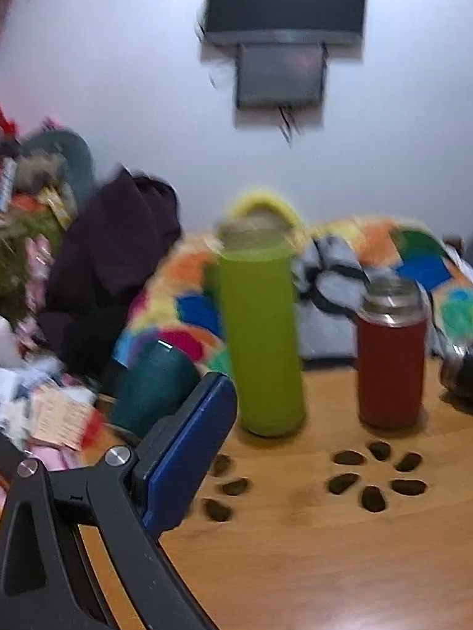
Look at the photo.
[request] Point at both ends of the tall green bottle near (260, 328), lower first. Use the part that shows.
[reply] (277, 436) and (252, 218)
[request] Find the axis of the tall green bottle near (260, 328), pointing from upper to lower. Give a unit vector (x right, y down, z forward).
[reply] [0.11, 0.93, 0.36]
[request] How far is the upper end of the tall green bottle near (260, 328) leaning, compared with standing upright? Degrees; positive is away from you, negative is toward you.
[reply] 3
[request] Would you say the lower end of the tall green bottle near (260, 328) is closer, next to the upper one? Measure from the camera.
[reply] No.
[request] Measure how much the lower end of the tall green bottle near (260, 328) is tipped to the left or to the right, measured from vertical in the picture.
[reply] Right by 7 degrees.
